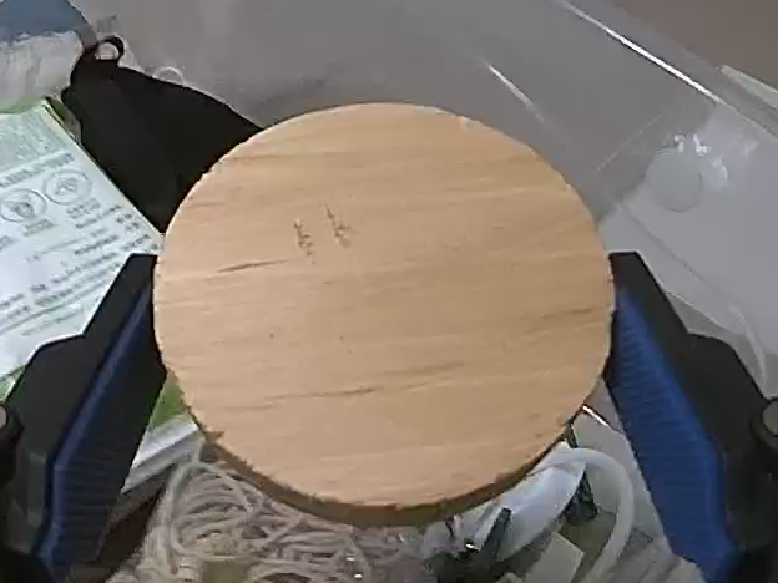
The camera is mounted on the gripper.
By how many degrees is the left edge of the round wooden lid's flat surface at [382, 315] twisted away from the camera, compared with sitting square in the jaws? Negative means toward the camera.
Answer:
1
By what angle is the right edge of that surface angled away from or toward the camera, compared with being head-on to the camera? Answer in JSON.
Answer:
{"direction": "away", "degrees": 1}
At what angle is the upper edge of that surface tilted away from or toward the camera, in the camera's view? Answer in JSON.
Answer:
{"direction": "away", "degrees": 23}
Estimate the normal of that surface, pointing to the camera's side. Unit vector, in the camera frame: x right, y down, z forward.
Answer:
x=0.02, y=-0.43, z=-0.90
